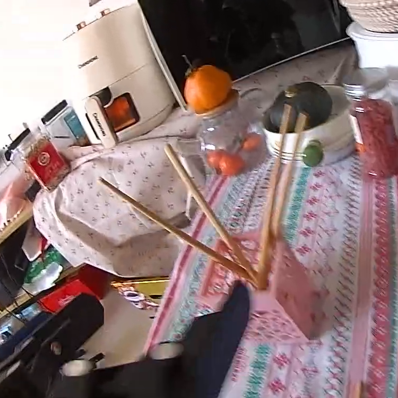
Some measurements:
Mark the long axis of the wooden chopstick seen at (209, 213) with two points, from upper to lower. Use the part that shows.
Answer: (165, 144) and (257, 279)
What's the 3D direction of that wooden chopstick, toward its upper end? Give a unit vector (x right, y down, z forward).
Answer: [-0.56, -0.81, 0.18]
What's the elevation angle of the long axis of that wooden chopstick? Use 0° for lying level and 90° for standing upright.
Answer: 51 degrees
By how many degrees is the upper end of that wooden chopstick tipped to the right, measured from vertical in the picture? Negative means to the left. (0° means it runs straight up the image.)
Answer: -34
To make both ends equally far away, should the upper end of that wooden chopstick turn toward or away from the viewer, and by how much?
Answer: Turn it toward the viewer by 8 degrees
